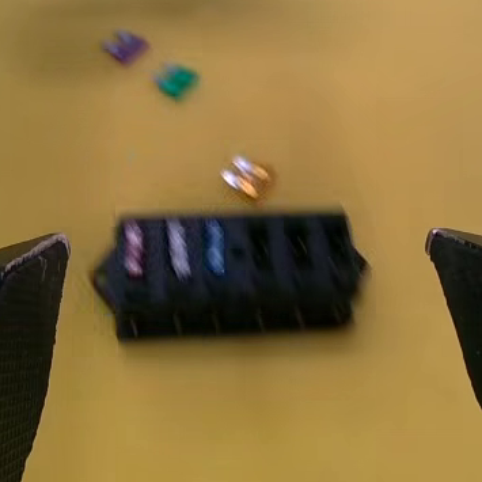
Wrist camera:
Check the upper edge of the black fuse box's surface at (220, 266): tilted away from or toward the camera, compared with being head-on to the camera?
away
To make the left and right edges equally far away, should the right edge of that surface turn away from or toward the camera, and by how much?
turn it toward the camera by 5 degrees
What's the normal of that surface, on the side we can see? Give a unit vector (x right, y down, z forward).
[0.11, -0.39, -0.92]
